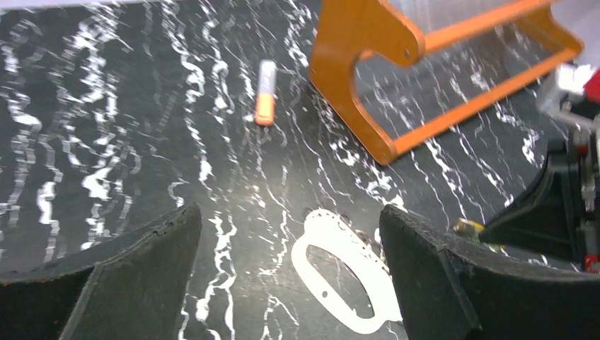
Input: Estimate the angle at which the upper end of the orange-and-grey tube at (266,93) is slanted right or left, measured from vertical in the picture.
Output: right by 4 deg
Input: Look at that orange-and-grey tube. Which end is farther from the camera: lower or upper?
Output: upper
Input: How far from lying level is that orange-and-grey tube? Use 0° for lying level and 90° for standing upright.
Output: 2 deg
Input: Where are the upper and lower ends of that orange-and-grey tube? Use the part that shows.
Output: (269,60) and (264,126)
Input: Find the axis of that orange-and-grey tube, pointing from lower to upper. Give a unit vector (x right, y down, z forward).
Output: [0.00, -0.85, 0.52]
